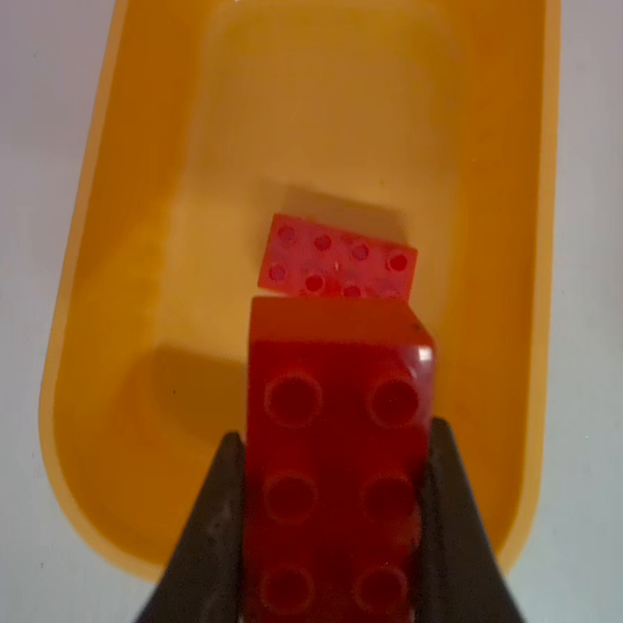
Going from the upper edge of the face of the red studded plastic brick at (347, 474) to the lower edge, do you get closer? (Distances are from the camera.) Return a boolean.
false
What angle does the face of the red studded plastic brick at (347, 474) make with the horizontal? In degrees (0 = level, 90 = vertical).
10 degrees
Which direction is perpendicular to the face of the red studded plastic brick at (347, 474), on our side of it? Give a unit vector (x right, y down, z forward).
(0.02, 0.20, -0.98)
